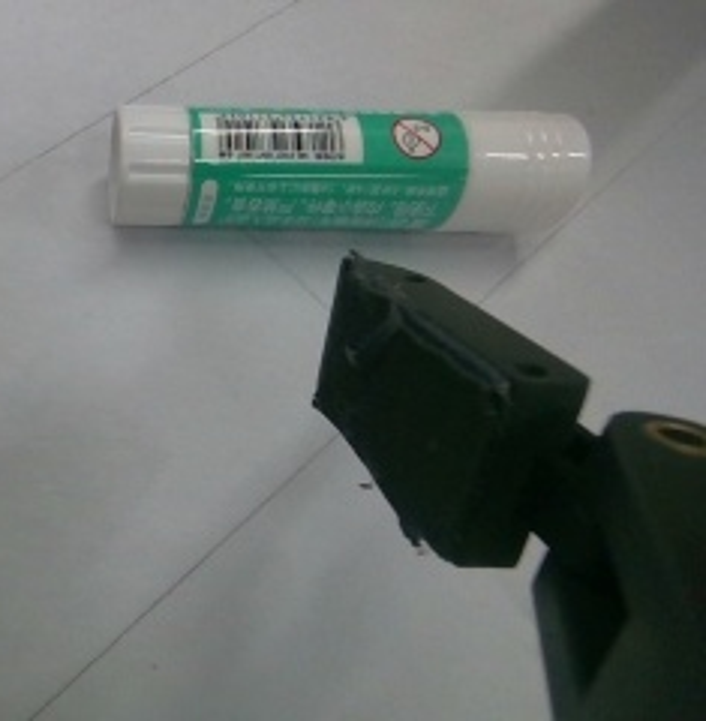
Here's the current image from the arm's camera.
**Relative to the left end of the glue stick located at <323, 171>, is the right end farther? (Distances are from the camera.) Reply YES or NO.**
YES

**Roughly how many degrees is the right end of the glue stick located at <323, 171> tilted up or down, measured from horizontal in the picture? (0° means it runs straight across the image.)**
0°

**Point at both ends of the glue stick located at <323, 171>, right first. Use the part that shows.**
<589, 172> and <109, 170>

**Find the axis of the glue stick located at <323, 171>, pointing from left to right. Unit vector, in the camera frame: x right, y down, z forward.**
(0.91, -0.01, 0.42)

